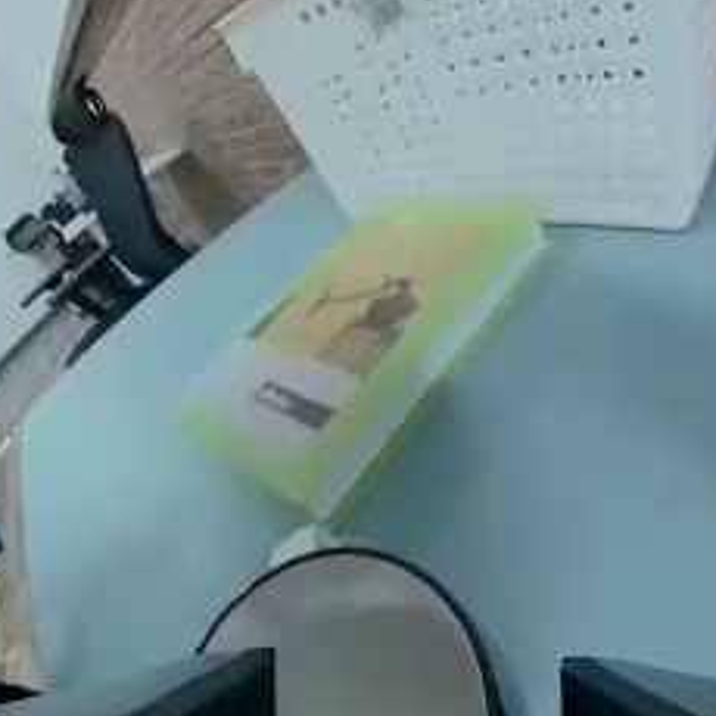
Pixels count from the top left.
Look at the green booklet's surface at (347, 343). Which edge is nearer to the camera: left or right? Right.
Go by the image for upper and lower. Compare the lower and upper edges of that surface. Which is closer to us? Lower.
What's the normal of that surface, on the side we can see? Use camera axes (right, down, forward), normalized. x=-0.40, y=-0.69, z=-0.60
